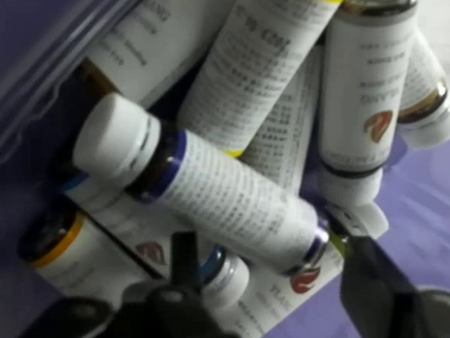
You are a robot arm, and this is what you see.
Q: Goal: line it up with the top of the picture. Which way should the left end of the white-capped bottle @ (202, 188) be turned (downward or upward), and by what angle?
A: Turn it down by 30°.
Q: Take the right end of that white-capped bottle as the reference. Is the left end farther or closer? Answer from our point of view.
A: Closer.
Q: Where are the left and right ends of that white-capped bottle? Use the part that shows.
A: (86, 120) and (319, 256)
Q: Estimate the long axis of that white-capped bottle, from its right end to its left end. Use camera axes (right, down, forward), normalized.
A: [-0.76, -0.46, -0.46]
